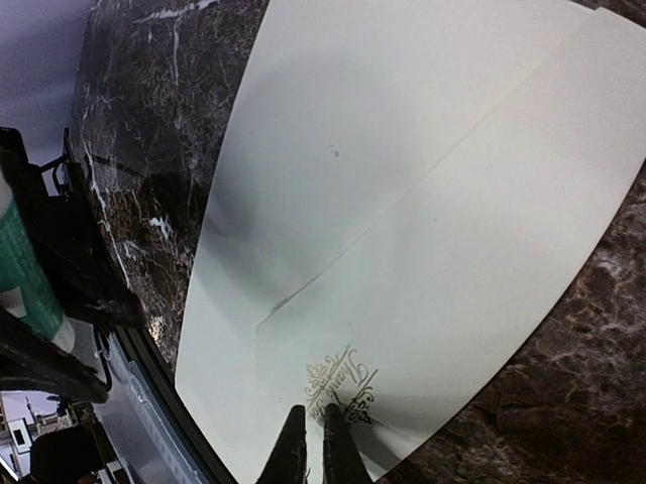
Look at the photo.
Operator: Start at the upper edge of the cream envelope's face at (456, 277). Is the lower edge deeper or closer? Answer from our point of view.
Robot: deeper
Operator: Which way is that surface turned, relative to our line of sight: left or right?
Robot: left
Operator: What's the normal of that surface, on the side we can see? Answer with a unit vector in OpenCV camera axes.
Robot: [-0.65, 0.10, -0.75]
